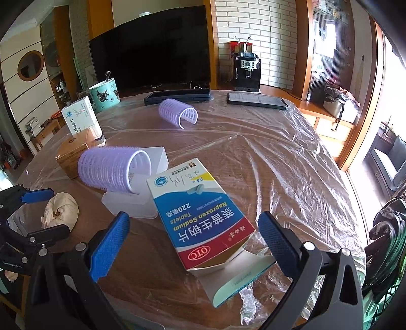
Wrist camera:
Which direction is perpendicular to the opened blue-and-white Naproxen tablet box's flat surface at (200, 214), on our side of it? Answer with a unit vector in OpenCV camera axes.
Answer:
x=-0.05, y=-0.71, z=-0.70
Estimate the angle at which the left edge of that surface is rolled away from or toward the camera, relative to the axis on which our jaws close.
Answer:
Away from the camera by 5 degrees
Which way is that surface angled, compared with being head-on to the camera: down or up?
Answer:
Up
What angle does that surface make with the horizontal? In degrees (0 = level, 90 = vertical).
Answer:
0 degrees
